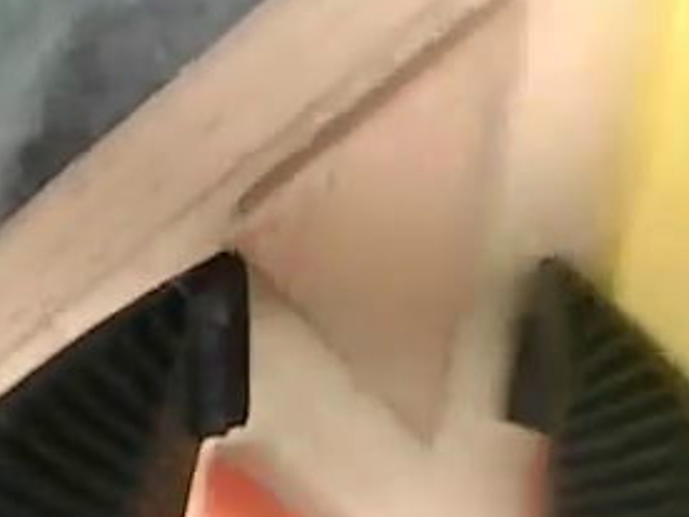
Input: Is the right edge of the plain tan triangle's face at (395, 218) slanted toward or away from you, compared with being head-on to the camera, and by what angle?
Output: away by 4 degrees
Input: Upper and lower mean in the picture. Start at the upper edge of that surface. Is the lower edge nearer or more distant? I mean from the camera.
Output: more distant
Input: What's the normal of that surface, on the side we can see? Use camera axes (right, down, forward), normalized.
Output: (0.03, 0.45, -0.89)
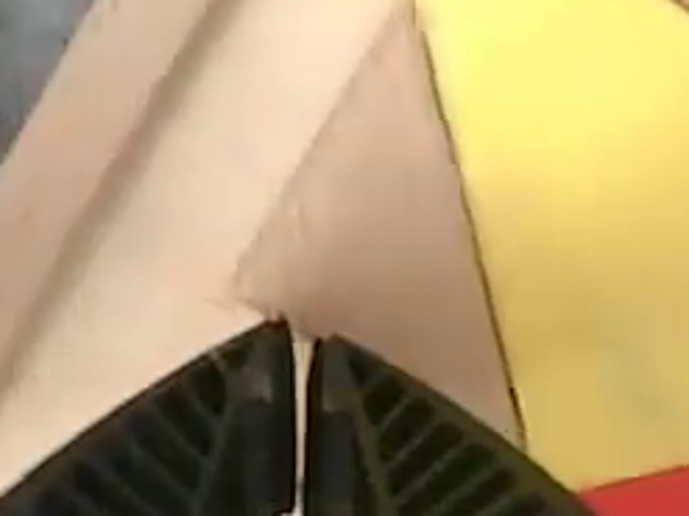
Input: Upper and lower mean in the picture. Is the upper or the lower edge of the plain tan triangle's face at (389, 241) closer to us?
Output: upper
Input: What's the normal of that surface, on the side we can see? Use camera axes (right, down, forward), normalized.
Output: (-0.07, 0.27, -0.96)
